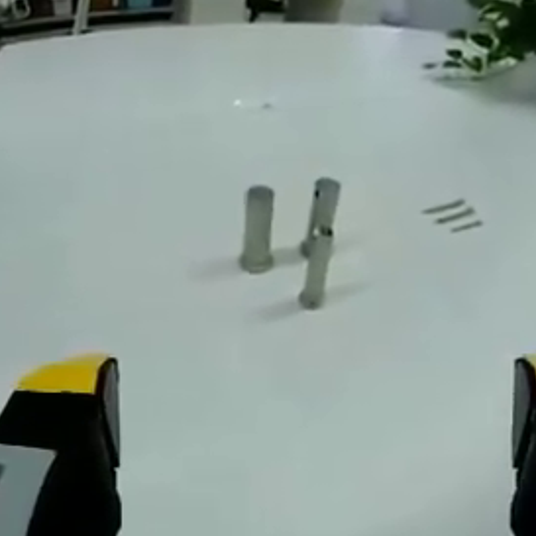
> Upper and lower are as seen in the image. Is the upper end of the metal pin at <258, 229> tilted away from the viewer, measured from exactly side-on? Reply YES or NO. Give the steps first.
Ends: upper <261, 185>; lower <255, 273>
Axis, lower to upper (right, down, forward): [0.07, -0.73, -0.68]
Result: NO
